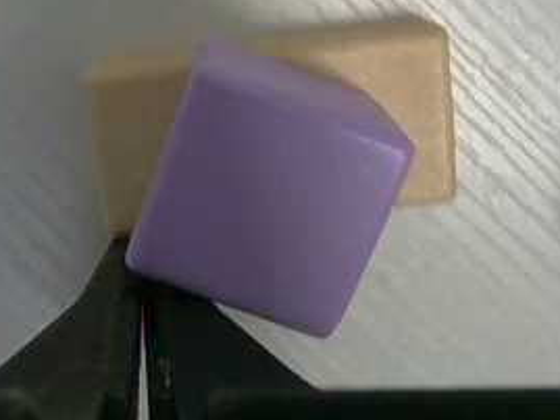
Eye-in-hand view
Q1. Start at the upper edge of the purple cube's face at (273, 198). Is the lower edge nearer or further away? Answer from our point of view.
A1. Further away.

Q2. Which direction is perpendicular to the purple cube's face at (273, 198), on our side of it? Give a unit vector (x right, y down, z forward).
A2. x=0.04, y=0.28, z=-0.96

